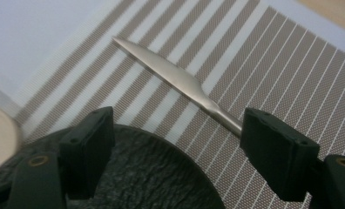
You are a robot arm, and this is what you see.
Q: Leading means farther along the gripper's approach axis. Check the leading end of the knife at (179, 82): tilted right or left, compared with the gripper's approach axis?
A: Left
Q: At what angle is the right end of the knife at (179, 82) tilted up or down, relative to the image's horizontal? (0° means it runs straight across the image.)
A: Down by 38°
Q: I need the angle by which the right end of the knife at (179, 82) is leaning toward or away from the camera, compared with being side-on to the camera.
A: Toward by 6°
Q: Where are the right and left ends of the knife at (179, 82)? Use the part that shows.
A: (242, 132) and (116, 33)
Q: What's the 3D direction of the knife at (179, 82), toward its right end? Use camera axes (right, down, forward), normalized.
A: [0.78, 0.63, -0.05]
